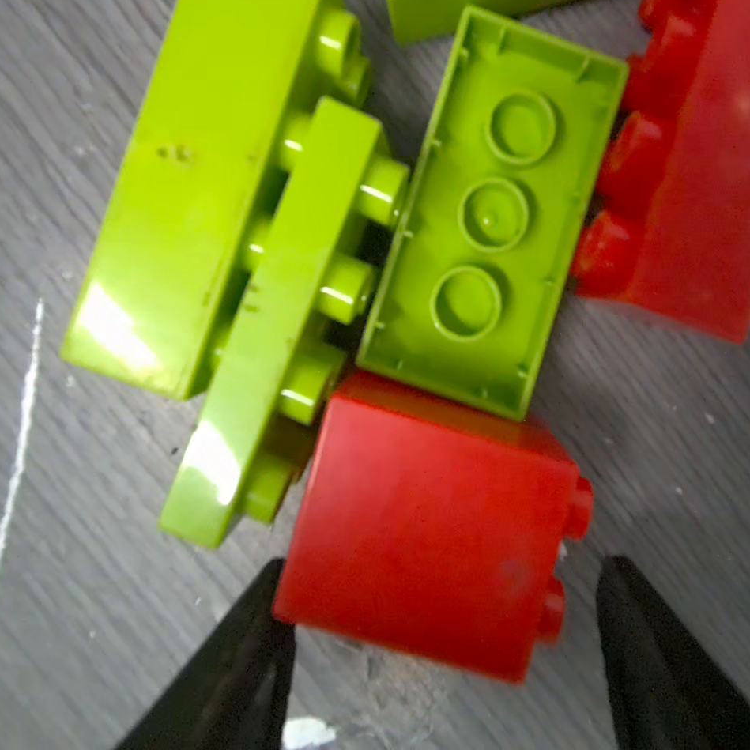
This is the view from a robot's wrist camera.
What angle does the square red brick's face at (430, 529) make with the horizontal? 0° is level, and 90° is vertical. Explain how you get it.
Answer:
Normal (right, down, forward): (-0.11, 0.15, -0.98)
Up: (-0.11, 0.17, -0.98)
Result: 1°
